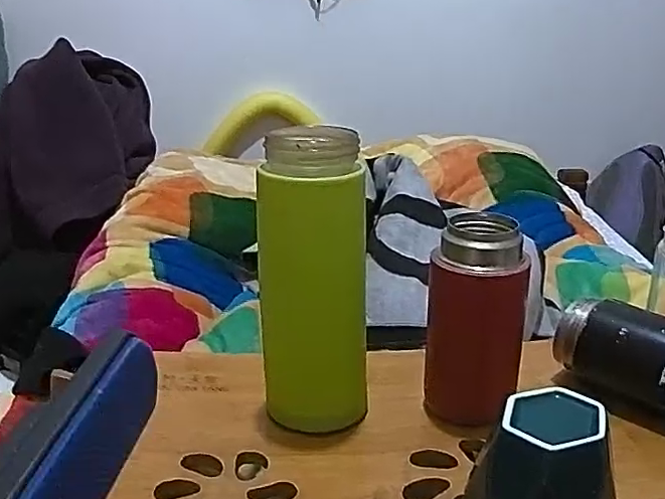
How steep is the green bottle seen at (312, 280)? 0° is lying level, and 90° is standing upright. 89°.
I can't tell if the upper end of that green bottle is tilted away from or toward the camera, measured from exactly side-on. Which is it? Toward the camera.
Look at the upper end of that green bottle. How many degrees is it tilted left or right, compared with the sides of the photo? 3° left.
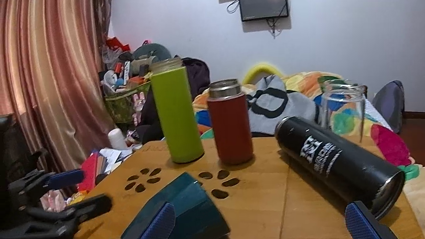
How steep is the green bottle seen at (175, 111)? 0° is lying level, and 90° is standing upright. 88°.
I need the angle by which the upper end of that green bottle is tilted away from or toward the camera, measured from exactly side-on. 12° toward the camera.
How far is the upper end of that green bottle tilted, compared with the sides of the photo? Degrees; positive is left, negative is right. 13
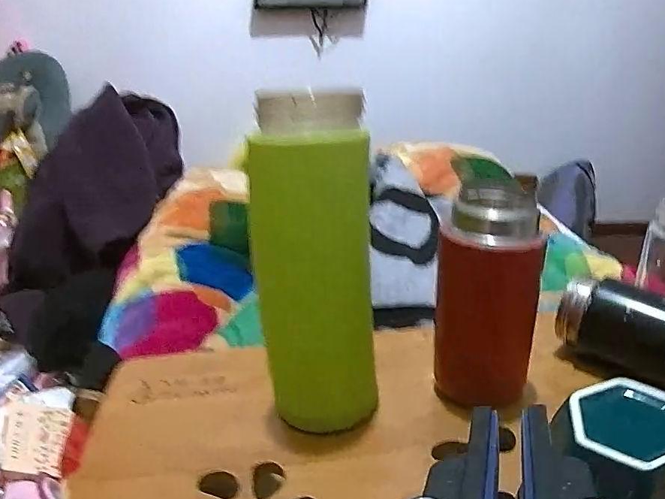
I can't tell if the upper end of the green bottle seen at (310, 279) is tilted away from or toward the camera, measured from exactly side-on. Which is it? Toward the camera.
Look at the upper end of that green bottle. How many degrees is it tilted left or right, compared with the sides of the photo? 4° left.
